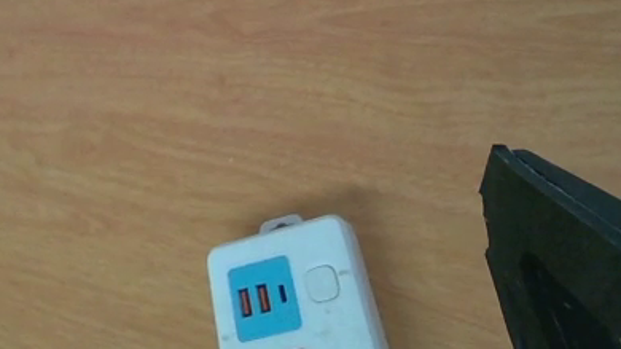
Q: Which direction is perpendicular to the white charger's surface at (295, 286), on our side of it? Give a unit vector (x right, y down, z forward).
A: x=-0.24, y=-0.30, z=-0.92
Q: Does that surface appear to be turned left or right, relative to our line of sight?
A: left
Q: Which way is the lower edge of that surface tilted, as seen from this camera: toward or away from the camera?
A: toward
